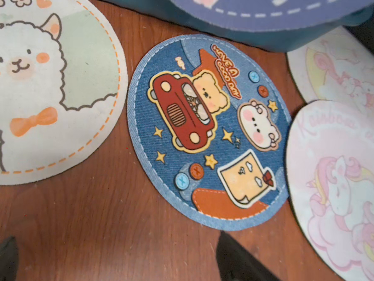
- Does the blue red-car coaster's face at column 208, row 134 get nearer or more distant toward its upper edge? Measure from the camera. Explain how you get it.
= Normal (right, down, forward): [0.51, -0.23, -0.83]
Result: More distant.
